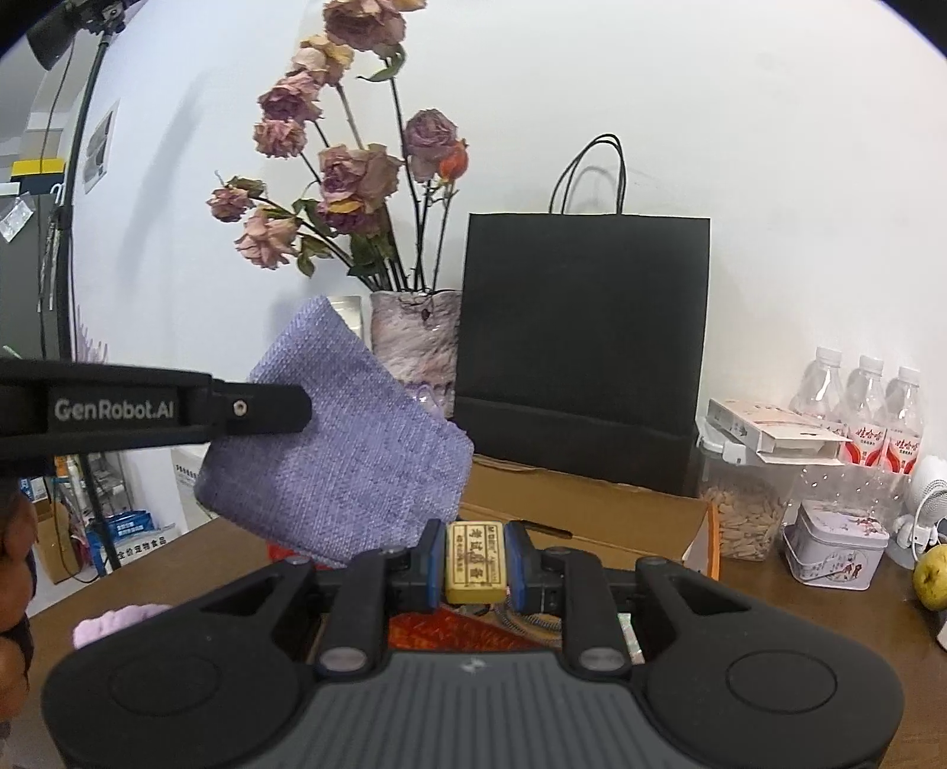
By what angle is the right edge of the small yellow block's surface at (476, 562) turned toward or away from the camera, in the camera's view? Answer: away from the camera by 1°
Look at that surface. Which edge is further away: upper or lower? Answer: the upper edge
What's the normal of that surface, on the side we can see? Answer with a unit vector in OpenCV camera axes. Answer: x=0.01, y=-0.85, z=-0.52
